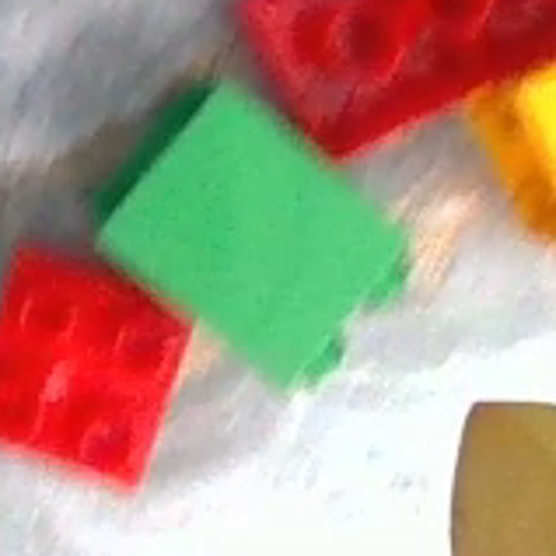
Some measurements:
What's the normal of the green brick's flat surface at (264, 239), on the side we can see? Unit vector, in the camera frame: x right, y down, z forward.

(0.17, 0.18, -0.97)

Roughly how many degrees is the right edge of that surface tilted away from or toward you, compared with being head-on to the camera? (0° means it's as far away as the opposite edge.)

Away by 10°

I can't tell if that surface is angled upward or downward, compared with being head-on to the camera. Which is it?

Down

